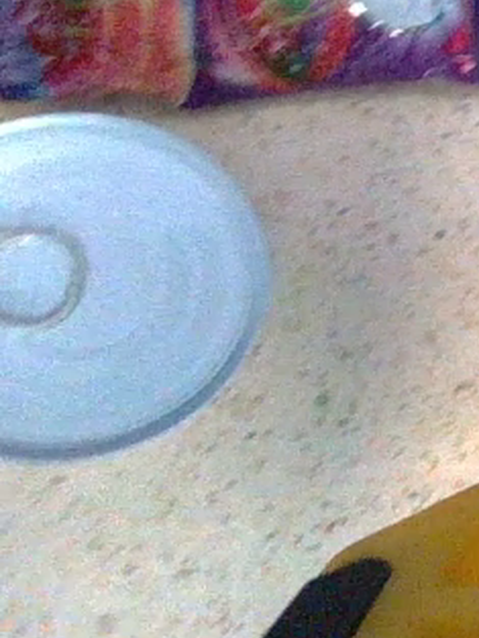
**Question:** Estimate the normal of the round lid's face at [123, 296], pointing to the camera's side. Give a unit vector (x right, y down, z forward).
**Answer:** (-0.01, 0.09, -1.00)

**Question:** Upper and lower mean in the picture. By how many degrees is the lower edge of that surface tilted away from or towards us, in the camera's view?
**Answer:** 4 deg away

